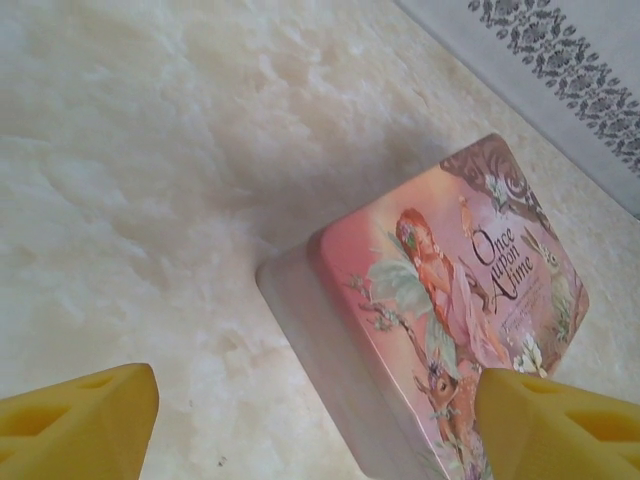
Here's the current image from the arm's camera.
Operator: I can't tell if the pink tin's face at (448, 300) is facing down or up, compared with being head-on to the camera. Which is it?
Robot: Up.
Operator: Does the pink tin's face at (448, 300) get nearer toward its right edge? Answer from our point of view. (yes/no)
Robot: No.
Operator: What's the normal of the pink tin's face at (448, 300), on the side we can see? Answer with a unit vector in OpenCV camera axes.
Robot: x=0.56, y=-0.28, z=-0.78
